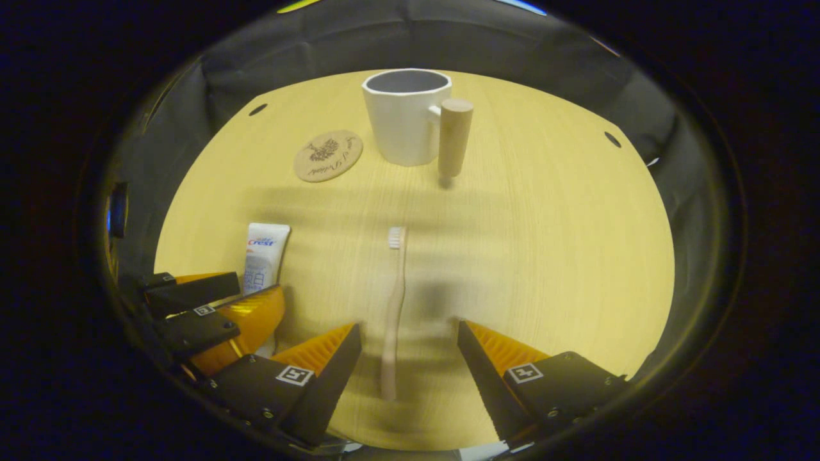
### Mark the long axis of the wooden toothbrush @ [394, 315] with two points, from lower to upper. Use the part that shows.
[385, 400] and [405, 227]

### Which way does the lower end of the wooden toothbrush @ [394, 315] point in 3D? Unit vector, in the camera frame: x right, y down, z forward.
x=-0.10, y=0.93, z=-0.36

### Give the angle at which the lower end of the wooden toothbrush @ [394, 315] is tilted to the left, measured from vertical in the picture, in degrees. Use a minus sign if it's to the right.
7

